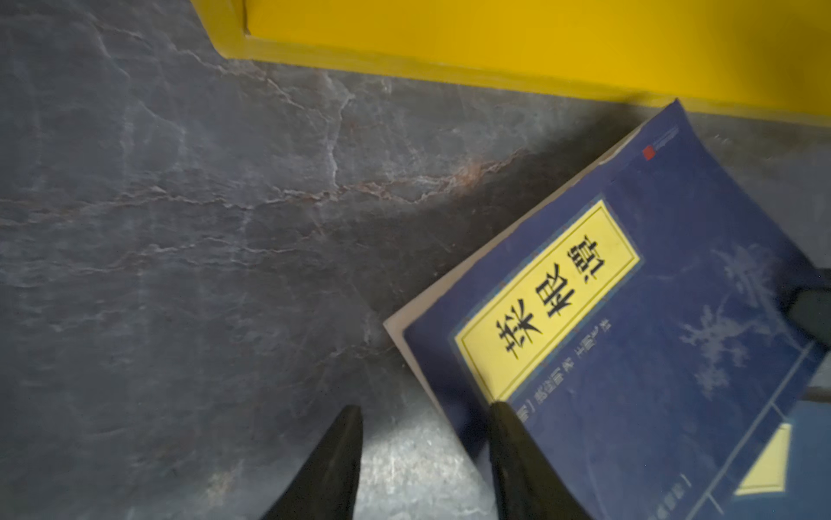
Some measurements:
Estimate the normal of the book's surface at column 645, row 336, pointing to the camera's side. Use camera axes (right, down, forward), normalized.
(0.24, -0.15, -0.96)
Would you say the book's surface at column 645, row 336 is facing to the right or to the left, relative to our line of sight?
to the right
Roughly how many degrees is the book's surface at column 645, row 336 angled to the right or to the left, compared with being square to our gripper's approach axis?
to the right by 18 degrees
